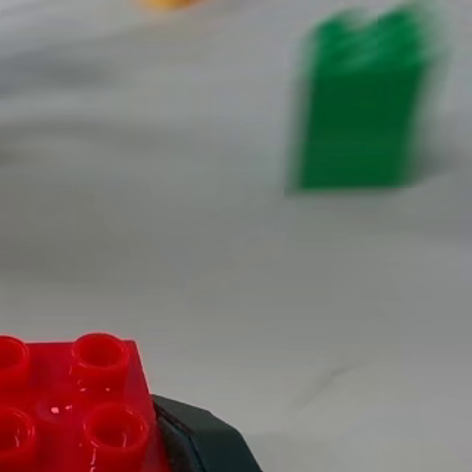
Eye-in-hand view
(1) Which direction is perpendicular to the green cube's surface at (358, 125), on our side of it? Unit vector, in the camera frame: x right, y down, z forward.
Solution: (-0.06, 0.54, -0.84)
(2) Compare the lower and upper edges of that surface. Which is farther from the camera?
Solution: The lower edge
